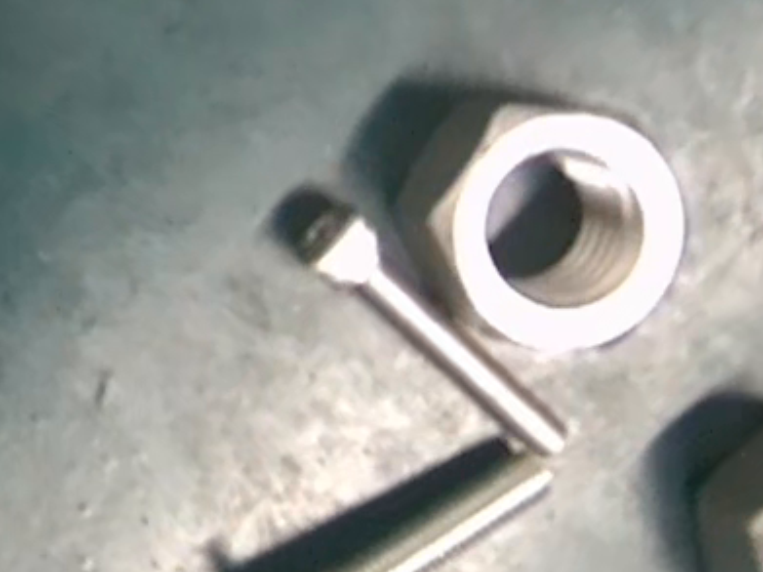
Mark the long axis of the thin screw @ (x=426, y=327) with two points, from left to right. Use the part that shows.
(x=304, y=215) and (x=560, y=452)
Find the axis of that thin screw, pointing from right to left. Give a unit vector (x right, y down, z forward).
x=-0.66, y=-0.61, z=-0.44
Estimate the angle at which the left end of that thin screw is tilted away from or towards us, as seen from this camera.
29 deg towards.
